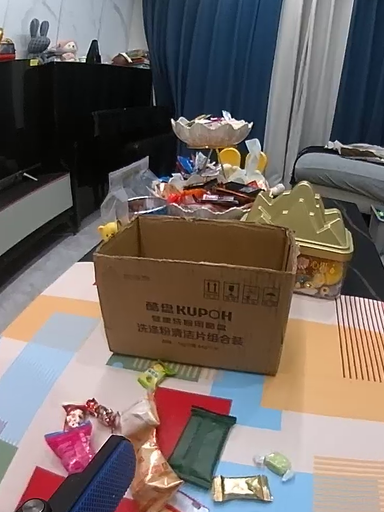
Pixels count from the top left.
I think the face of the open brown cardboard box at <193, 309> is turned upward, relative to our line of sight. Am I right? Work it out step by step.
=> Normal (right, down, forward): [-0.25, 0.43, -0.87]
Result: No
